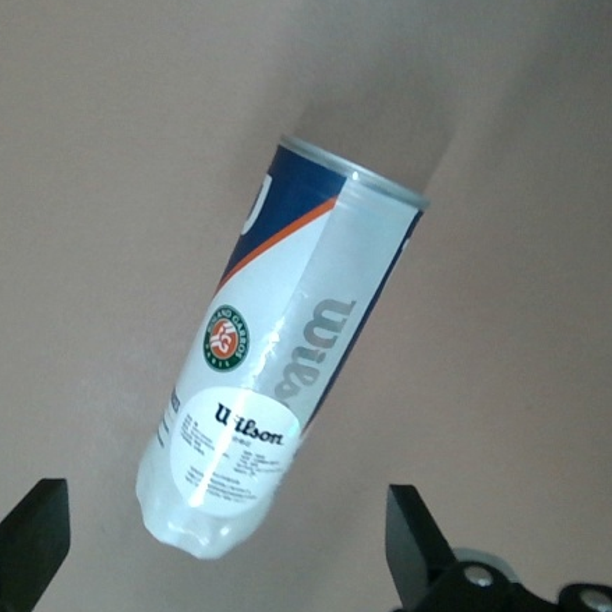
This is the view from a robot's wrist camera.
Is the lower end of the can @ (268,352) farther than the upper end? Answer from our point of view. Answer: yep
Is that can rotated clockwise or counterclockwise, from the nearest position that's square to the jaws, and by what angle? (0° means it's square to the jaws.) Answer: CW by 24°
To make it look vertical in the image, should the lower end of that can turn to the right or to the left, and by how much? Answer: turn it right by 24°
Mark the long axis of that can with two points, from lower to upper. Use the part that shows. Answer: (178,549) and (354,163)
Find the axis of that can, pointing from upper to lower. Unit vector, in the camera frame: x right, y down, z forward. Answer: [-0.41, 0.88, 0.25]
